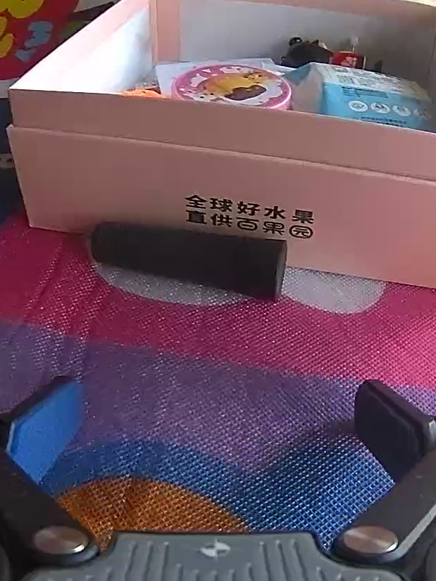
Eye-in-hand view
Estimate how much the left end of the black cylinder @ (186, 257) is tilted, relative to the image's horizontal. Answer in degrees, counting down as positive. -10
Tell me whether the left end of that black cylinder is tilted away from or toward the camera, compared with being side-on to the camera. Away.
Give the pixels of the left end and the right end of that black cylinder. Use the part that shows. (88, 239) and (284, 275)
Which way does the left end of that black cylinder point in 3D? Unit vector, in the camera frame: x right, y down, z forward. x=-0.95, y=-0.18, z=0.24
